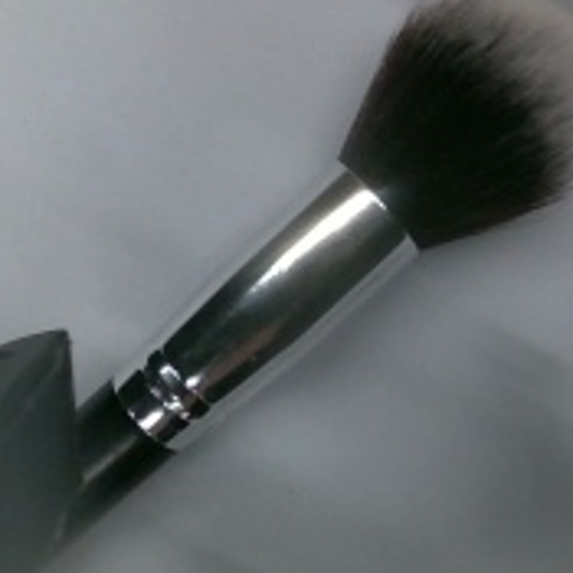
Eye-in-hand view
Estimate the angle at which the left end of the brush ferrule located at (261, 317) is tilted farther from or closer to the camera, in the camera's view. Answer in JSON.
{"direction": "farther", "degrees": 9}
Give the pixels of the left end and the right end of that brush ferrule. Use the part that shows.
(139, 427) and (384, 207)
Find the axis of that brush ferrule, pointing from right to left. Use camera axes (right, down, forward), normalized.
[-0.74, 0.66, 0.10]
